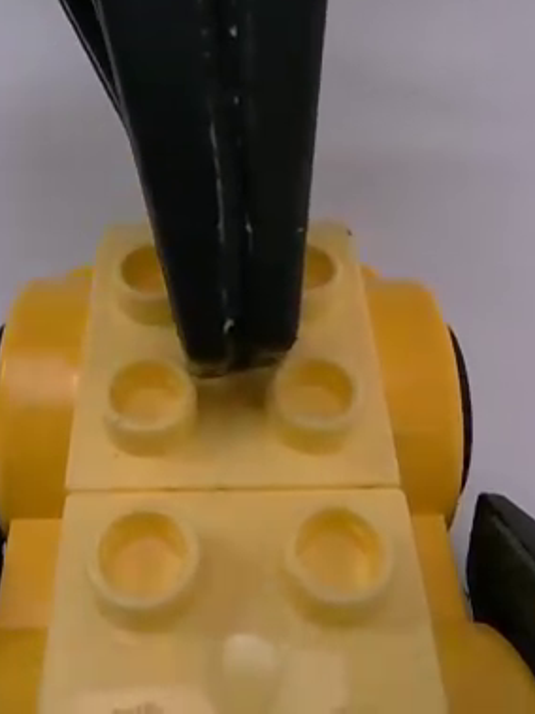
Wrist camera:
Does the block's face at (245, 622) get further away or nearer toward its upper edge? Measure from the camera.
Further away
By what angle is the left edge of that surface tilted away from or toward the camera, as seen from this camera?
1° toward the camera
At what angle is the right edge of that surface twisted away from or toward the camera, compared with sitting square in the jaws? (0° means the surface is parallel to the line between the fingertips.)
1° away from the camera
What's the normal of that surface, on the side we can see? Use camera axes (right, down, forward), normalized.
(0.04, -0.58, -0.81)
